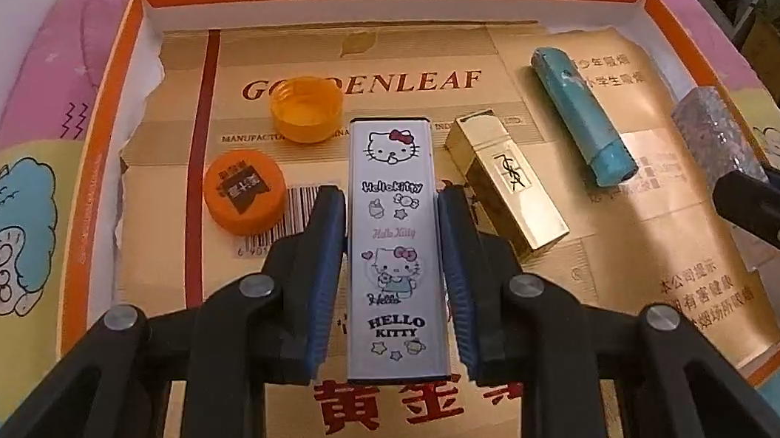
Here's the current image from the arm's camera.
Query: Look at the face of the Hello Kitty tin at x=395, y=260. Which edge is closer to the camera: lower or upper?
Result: Lower
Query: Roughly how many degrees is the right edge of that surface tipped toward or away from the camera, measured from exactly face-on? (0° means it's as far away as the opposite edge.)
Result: Away by 6 degrees
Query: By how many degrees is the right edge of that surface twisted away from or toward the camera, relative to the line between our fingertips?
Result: Away by 5 degrees
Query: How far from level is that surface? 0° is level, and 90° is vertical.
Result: 7 degrees
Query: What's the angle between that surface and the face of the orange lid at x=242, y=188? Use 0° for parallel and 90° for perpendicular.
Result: 5 degrees
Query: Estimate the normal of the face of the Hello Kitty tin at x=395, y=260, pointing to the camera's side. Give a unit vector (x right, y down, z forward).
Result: [0.10, -0.31, -0.95]
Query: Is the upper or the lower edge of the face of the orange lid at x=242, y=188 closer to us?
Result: Lower
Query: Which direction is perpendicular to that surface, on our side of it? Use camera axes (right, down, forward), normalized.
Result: [0.18, -0.33, -0.93]
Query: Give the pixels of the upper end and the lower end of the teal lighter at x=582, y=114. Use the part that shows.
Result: x=541, y=46 and x=620, y=184
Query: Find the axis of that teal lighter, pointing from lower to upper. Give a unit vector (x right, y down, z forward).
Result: [-0.20, -0.88, 0.43]
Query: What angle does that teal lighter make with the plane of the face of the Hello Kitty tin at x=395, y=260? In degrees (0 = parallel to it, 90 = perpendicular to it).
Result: 9 degrees
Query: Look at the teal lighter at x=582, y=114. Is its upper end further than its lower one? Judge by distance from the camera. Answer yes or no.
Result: Yes
